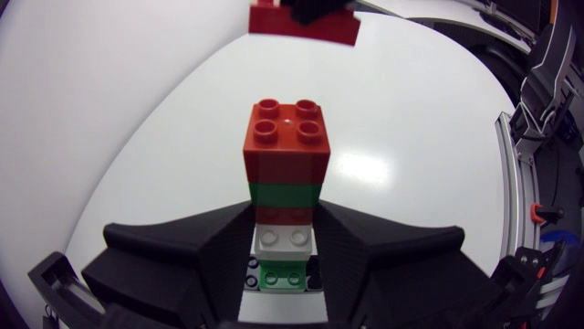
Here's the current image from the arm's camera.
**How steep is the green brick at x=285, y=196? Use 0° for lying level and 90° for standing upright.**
15 degrees.

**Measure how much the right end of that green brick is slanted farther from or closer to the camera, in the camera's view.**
3 degrees farther.

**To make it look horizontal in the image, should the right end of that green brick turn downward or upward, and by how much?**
Turn it 2 degrees up.

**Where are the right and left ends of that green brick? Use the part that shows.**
x=321, y=197 and x=249, y=194

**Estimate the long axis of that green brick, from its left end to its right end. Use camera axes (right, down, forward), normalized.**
x=1.00, y=0.04, z=0.07

